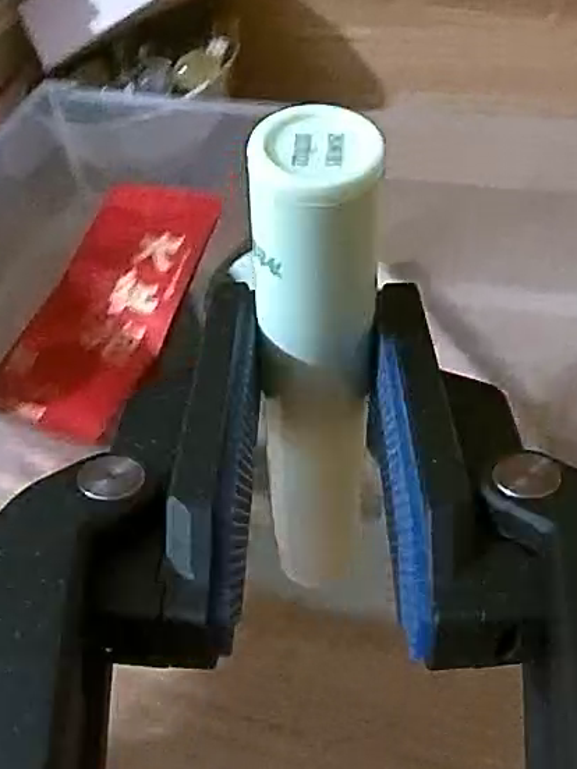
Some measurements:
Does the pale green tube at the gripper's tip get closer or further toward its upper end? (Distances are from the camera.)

Closer

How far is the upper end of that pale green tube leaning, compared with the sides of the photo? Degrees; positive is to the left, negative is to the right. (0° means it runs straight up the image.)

0

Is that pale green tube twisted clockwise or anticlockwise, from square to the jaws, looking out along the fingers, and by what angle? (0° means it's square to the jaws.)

1° anticlockwise

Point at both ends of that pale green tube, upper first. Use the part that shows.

314,105 and 316,591

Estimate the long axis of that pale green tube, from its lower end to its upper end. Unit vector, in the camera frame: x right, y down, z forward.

[-0.02, -0.71, -0.71]

